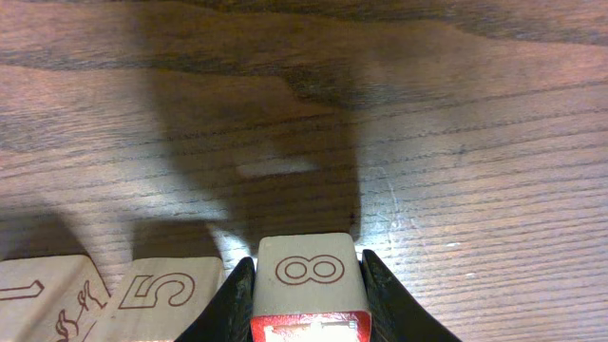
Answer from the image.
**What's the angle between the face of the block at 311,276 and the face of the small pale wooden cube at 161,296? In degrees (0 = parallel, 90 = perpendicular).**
7 degrees

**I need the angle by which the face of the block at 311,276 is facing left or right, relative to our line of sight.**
3 degrees left

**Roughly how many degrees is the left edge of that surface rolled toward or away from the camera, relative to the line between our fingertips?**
4 degrees away

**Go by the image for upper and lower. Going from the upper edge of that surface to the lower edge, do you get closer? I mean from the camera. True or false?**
true

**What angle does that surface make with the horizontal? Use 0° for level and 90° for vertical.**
87 degrees

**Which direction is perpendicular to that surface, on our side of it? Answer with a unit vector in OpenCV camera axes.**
[-0.06, -0.87, -0.50]

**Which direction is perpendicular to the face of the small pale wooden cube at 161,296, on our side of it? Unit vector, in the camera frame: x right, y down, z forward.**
[0.01, -0.82, -0.57]

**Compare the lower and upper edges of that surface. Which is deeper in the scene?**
upper

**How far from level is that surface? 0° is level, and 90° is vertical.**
81 degrees

